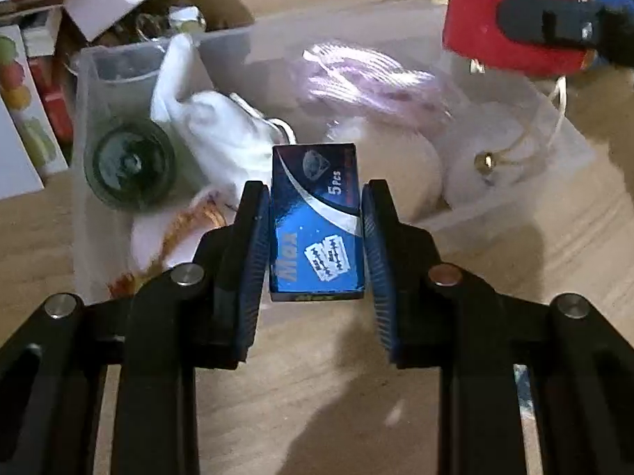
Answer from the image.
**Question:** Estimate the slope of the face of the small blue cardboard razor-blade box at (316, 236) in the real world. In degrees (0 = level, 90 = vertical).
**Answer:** 17°

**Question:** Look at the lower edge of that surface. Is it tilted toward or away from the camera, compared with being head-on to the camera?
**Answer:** toward

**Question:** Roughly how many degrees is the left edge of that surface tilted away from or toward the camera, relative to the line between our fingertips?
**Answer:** 1° away

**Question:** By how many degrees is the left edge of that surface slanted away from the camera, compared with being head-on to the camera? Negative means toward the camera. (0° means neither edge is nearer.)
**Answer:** 0

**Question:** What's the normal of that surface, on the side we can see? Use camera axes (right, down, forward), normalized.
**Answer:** (0.00, -0.23, -0.97)

